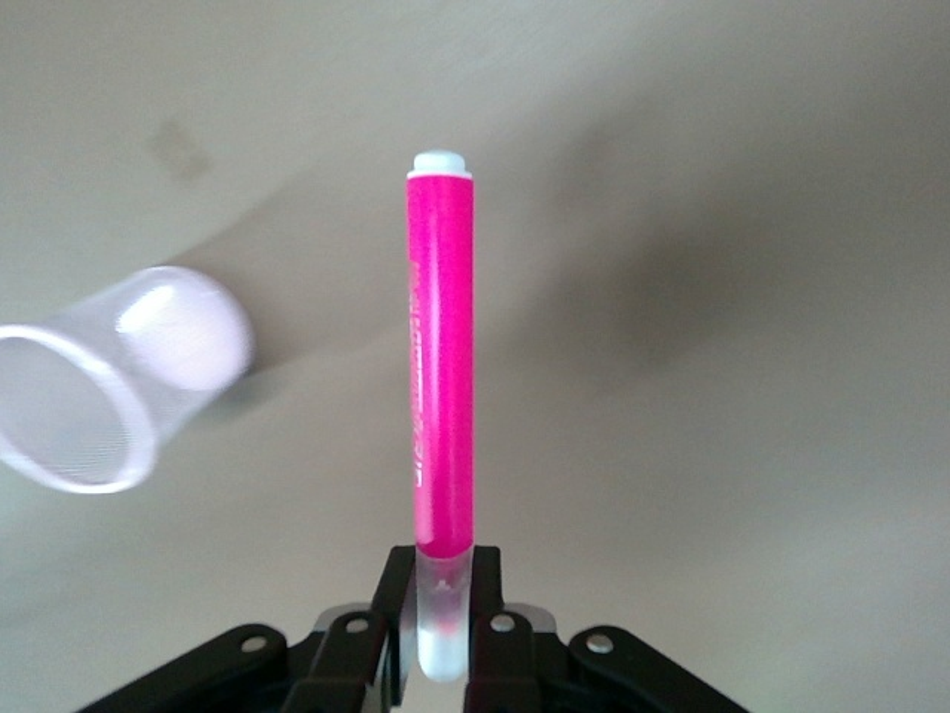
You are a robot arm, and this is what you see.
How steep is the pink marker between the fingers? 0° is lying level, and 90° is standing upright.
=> 17 degrees
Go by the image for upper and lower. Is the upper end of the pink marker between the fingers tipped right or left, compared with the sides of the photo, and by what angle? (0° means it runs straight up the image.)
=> left by 1 degree
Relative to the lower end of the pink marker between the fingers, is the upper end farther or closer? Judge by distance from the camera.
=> closer
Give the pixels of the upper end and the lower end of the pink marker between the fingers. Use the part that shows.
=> <438, 152> and <448, 679>
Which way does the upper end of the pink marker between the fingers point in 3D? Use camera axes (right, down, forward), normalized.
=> (0.00, -0.98, -0.22)
